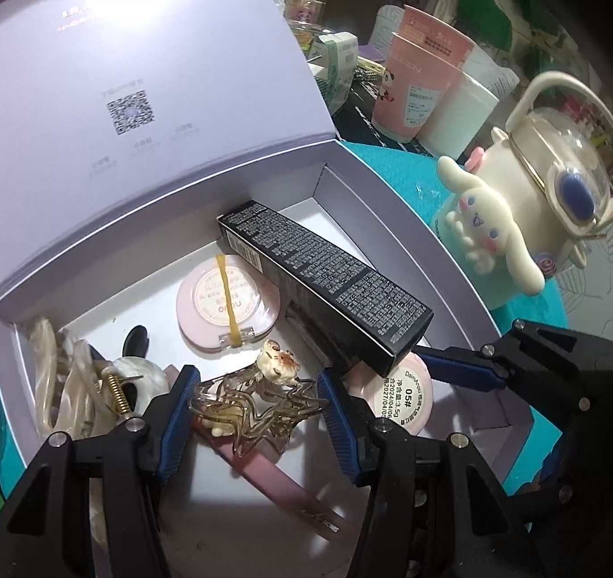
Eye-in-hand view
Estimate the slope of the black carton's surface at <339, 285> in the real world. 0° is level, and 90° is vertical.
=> 24°
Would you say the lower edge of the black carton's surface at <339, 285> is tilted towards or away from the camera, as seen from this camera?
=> Towards
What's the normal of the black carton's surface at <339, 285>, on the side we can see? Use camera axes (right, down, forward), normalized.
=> [-0.06, -0.65, -0.76]
